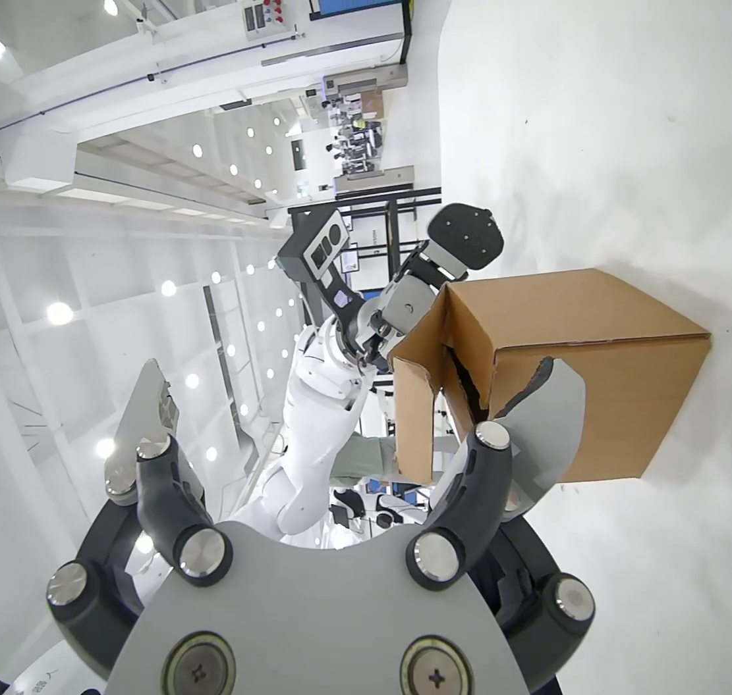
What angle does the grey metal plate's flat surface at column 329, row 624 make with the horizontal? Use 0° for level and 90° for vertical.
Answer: 82 degrees
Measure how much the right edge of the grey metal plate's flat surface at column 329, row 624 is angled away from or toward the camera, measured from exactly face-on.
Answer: 0 degrees
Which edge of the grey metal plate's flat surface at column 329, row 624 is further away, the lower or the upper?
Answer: the upper edge
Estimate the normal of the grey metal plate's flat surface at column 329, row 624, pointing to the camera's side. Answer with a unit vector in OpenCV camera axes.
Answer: [0.06, -0.83, -0.56]
